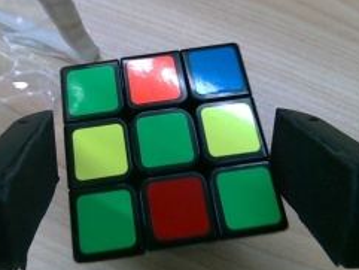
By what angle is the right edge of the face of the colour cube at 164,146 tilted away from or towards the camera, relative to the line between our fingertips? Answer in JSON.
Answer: {"direction": "towards", "degrees": 2}
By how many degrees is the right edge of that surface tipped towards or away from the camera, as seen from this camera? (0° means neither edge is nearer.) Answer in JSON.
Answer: {"direction": "away", "degrees": 4}
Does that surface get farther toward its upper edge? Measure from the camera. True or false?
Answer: True.
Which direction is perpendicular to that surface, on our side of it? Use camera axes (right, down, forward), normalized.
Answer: (0.11, -0.25, -0.96)
